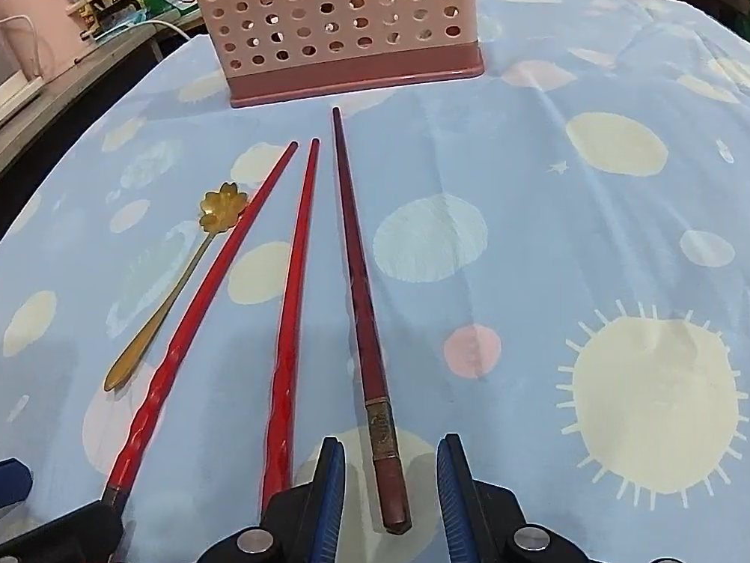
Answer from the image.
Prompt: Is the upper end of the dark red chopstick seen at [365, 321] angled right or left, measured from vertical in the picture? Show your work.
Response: Ends: upper [335, 107]; lower [398, 534]
Result: left

